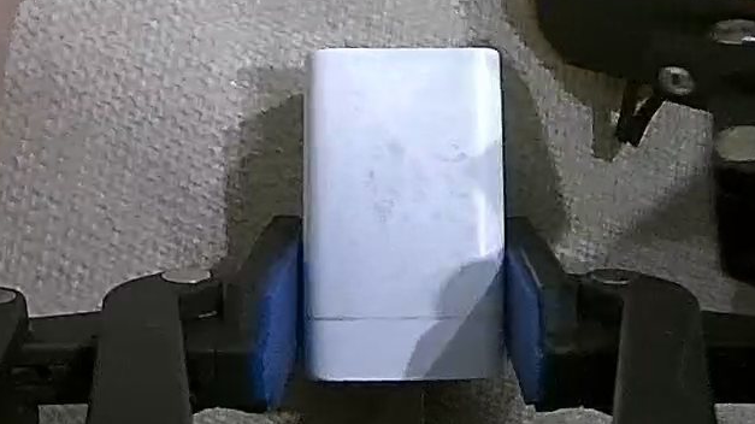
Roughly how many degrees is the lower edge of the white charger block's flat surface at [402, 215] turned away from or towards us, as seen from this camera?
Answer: Towards by 6°
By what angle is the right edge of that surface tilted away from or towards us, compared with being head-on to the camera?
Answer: Away by 2°
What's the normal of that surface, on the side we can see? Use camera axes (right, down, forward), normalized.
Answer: x=0.00, y=-0.11, z=-0.99
